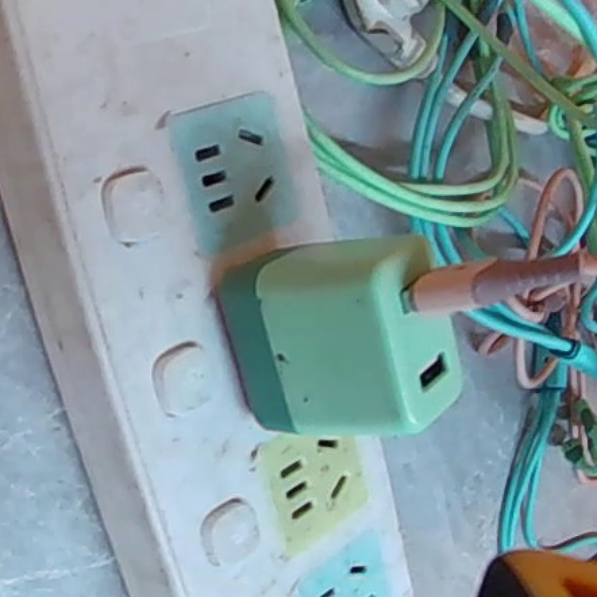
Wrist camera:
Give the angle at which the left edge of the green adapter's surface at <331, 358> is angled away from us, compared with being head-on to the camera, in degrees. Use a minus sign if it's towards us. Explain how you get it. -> Normal (right, down, forward): [-0.49, 0.37, -0.79]
Result: 31
